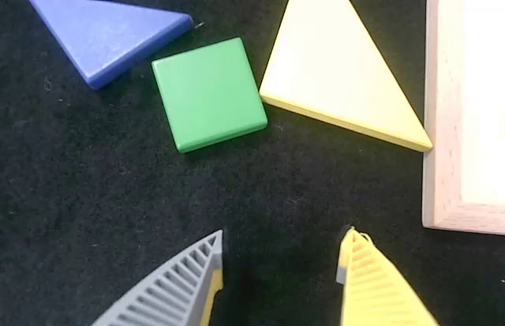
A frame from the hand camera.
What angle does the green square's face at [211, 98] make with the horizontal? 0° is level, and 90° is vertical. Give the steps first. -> Normal (right, down, forward): [0.10, -0.17, -0.98]
Up: [0.04, -0.19, -0.98]
Result: 4 degrees
